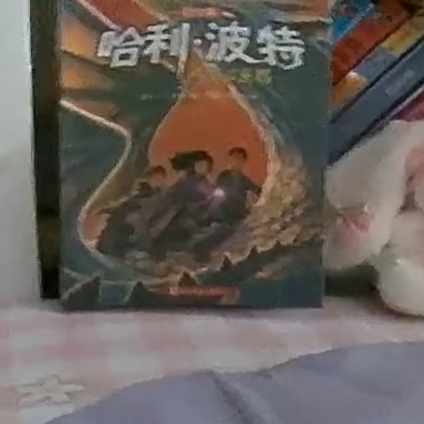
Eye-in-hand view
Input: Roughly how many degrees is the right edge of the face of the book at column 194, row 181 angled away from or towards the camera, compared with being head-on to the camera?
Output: 4 degrees towards
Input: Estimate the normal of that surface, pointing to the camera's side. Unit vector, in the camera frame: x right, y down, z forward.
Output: [-0.04, -0.05, -1.00]
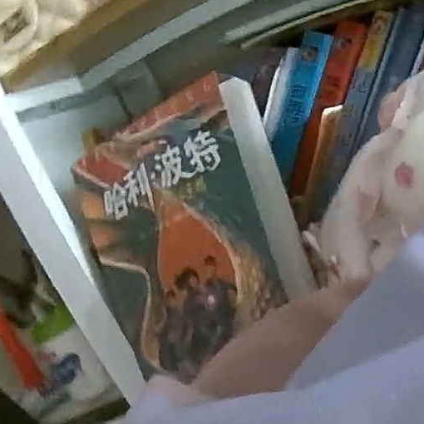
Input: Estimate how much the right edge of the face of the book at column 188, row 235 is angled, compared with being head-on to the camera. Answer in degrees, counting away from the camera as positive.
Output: -40
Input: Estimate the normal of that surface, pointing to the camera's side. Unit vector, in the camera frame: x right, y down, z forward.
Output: [-0.61, 0.11, -0.79]
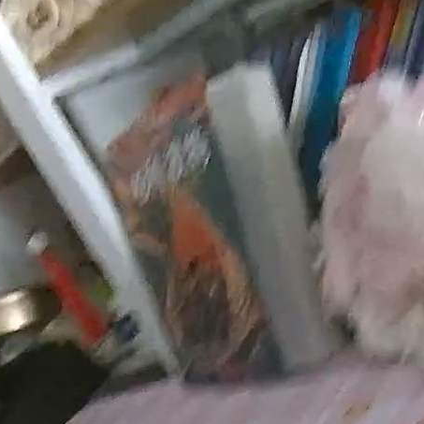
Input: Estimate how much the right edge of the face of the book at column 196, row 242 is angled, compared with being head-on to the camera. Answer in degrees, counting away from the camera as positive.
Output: -58
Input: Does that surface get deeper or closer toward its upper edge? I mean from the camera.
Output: closer
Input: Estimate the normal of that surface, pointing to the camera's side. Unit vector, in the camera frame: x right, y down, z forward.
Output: [-0.81, 0.22, -0.54]
